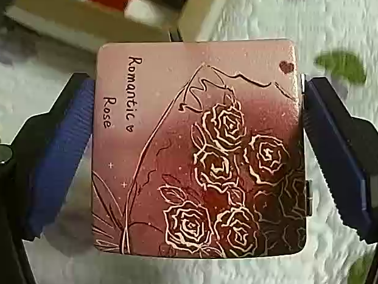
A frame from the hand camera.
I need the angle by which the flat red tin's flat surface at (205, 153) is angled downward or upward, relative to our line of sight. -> 0°
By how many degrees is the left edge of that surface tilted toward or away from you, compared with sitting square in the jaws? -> Away from me by 5°
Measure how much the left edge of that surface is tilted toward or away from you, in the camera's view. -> Away from me by 4°
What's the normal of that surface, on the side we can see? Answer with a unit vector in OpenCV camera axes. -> (-0.11, -0.04, -0.99)
